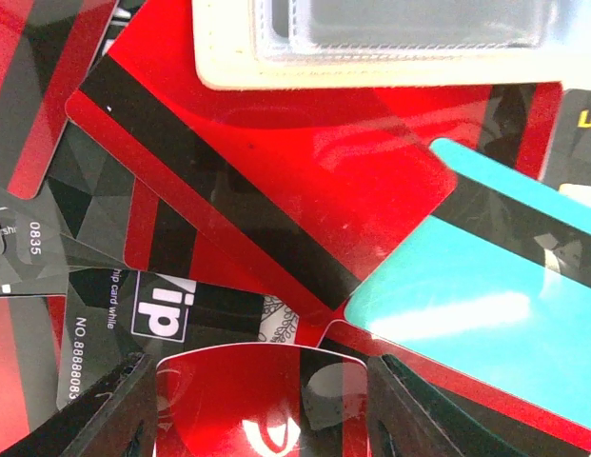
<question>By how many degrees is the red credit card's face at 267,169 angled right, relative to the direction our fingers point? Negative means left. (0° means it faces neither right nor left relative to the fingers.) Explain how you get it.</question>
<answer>Normal (right, down, forward): [0.10, 0.20, -0.98]
Fingers: [-0.07, -0.42, 0.90]
Result: 1</answer>
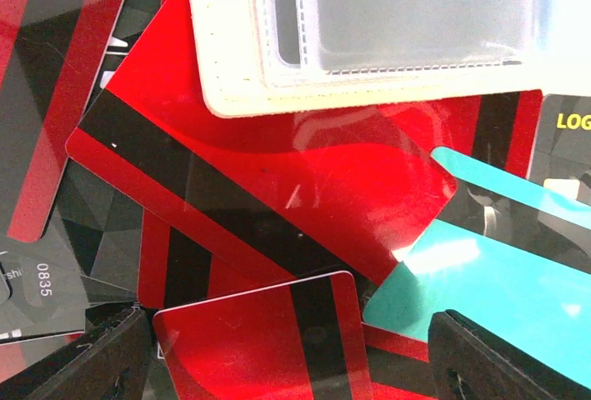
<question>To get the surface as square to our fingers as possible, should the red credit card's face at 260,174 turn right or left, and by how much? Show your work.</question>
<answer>Normal (right, down, forward): [0.16, 0.21, -0.96]
Fingers: [-0.01, -0.42, 0.91]
Result: Turn it 9 degrees left.</answer>
